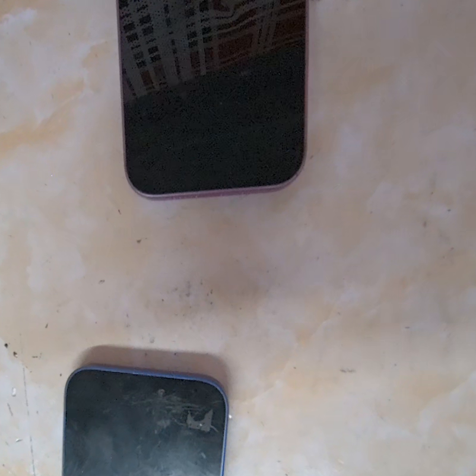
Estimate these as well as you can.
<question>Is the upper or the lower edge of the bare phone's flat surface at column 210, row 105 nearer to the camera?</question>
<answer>lower</answer>
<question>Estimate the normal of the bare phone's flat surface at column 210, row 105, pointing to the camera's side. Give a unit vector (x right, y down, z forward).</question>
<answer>[0.04, -0.12, -0.99]</answer>
